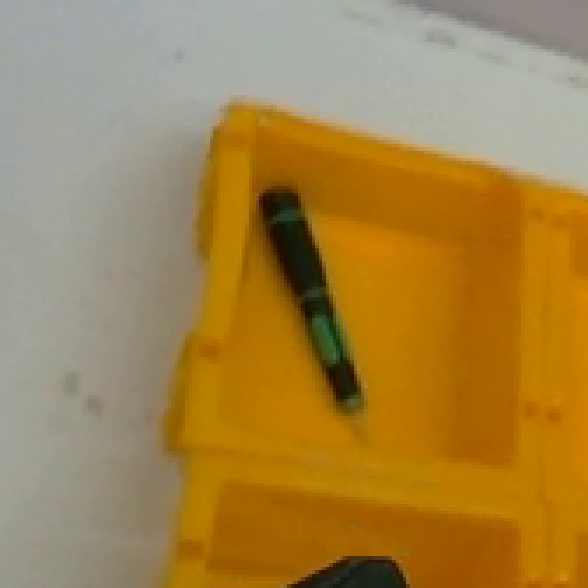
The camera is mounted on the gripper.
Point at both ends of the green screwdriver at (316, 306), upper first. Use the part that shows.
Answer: (272, 188) and (358, 421)
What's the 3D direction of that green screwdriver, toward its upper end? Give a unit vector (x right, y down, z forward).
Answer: x=-0.31, y=-0.92, z=0.23
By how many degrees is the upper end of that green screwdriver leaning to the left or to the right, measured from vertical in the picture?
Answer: 20° to the left
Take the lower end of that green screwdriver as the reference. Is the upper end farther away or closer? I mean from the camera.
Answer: Farther away
